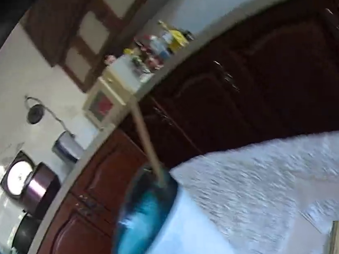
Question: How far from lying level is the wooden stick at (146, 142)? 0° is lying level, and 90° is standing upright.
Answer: 62°

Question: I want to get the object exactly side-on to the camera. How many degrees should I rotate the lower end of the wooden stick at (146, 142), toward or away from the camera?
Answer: turn it away from the camera by 11°

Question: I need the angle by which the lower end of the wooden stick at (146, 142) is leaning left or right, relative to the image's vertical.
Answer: right by 21°

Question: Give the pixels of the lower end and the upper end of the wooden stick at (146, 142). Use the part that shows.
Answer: (165, 186) and (131, 97)

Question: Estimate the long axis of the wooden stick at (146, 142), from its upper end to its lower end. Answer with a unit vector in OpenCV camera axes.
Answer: x=0.39, y=0.90, z=-0.19

